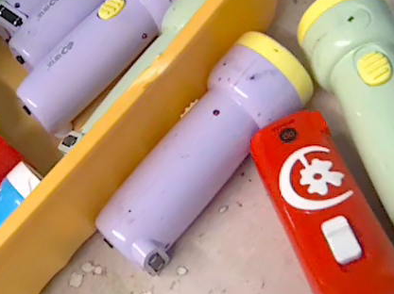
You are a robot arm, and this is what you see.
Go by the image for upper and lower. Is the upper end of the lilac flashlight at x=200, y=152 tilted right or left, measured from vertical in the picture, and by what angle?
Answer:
Right by 38°.
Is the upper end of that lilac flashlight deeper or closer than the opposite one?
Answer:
Deeper.
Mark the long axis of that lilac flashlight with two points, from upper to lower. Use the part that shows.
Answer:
x=283, y=47 and x=120, y=254
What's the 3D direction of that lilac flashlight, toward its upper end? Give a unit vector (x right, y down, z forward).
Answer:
(0.63, -0.76, 0.15)
